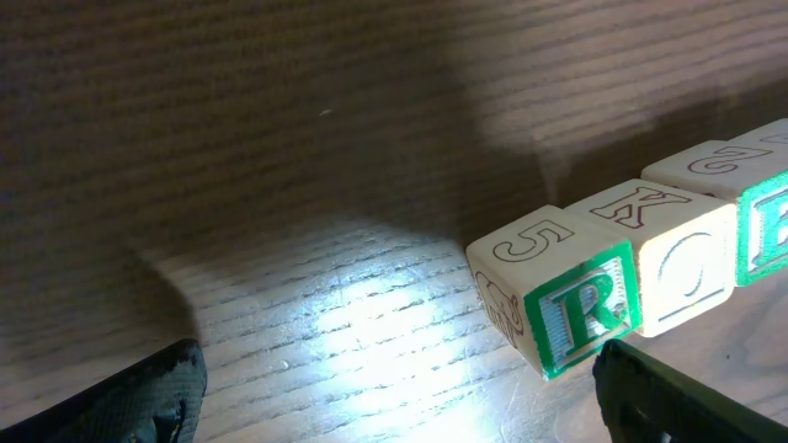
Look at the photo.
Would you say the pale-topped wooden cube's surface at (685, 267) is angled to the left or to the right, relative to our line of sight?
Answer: Right.
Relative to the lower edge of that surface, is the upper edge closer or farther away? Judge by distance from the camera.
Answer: Closer.
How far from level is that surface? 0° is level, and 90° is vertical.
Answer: 1°.
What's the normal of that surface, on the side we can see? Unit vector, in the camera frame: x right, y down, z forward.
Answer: (0.28, 0.27, -0.92)
